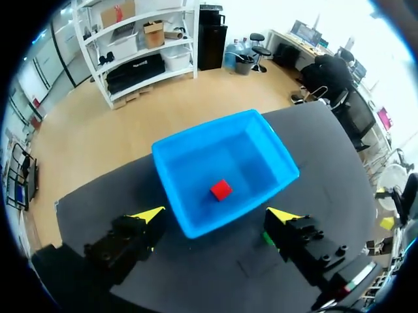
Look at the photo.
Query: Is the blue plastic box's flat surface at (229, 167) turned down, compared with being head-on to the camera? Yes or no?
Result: no
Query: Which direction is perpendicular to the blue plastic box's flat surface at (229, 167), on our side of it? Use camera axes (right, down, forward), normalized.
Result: x=0.06, y=-0.41, z=-0.91
